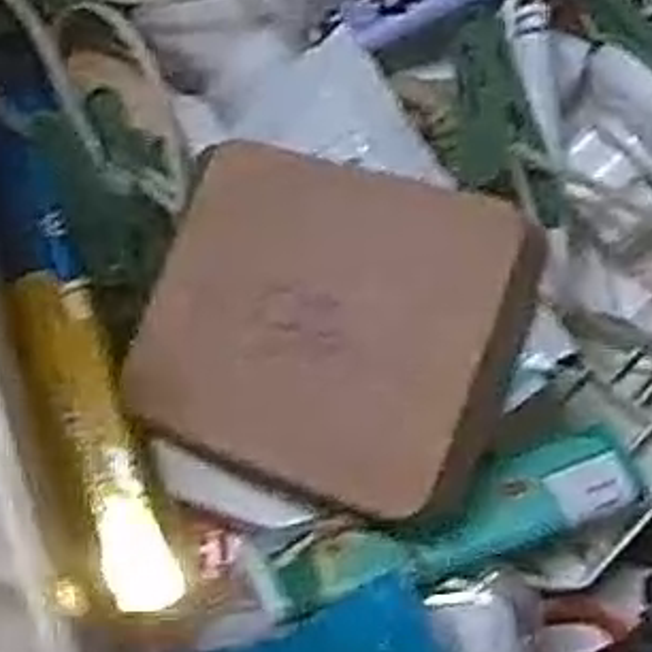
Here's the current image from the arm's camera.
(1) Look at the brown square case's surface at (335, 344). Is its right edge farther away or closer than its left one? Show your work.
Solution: Normal (right, down, forward): x=-0.46, y=-0.20, z=-0.87
Result: Closer
